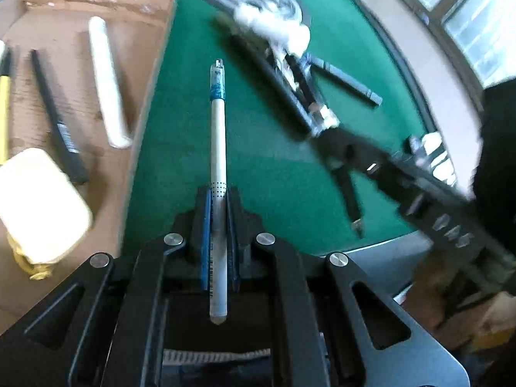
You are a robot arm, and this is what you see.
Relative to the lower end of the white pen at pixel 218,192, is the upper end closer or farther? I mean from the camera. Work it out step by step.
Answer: Ends: upper 217,59; lower 219,324
Axis, lower to upper (right, down, forward): x=-0.07, y=-0.96, z=0.28
Result: farther
